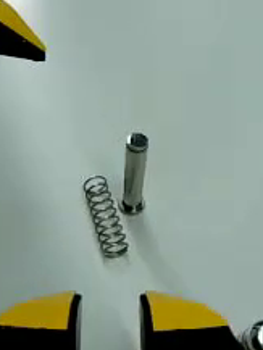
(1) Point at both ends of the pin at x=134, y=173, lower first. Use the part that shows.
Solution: x=130, y=214 and x=137, y=132
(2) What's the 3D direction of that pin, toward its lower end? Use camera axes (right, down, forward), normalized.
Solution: x=-0.04, y=0.63, z=0.77
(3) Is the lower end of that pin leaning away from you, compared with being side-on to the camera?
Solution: Yes.
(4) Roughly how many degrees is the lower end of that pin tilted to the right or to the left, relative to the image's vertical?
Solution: Left by 5 deg.
